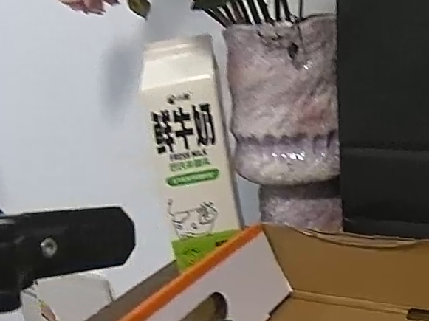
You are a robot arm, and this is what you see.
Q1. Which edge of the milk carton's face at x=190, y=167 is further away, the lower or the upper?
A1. lower

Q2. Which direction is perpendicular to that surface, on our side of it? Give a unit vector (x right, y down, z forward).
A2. x=-0.07, y=0.24, z=-0.97

